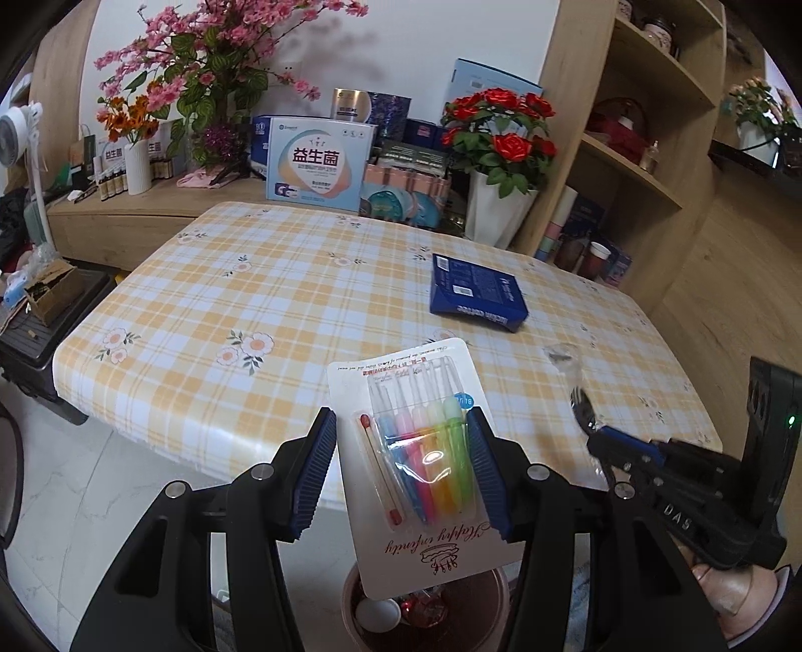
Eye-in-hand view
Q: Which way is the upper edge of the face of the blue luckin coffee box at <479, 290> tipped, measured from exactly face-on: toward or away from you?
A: away
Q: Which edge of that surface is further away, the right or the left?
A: the right edge
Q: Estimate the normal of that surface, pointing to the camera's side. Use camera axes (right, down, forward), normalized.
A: (0.21, -0.73, -0.65)
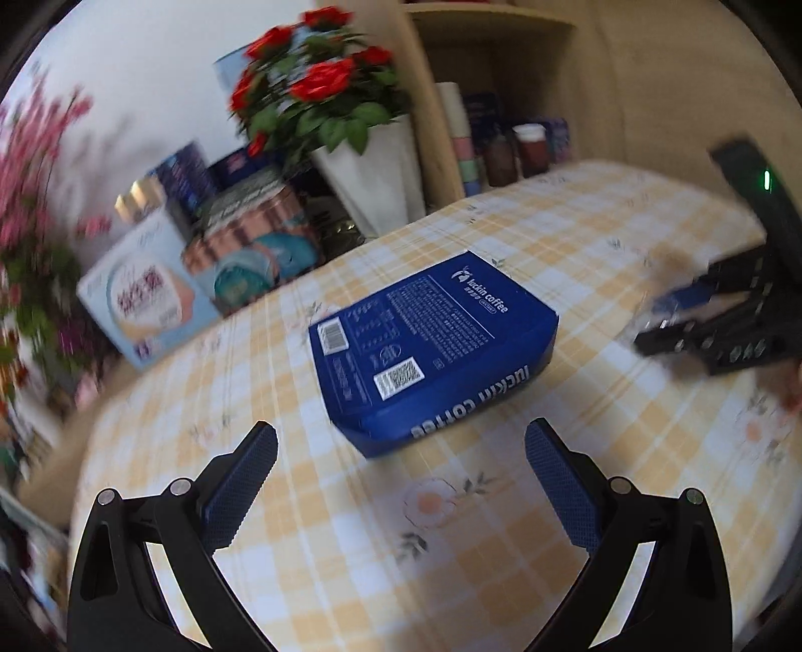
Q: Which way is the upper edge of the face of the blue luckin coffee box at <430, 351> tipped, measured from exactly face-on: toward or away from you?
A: away
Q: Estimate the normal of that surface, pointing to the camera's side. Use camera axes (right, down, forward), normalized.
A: (-0.30, -0.71, -0.63)
